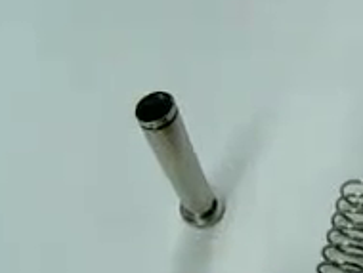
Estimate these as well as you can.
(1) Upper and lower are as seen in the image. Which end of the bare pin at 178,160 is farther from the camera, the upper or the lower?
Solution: Lower.
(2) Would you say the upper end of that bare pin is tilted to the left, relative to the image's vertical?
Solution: Yes.
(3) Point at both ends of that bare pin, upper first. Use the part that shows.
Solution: 150,93 and 209,226
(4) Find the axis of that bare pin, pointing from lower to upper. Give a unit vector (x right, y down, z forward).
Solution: [-0.23, -0.61, -0.76]
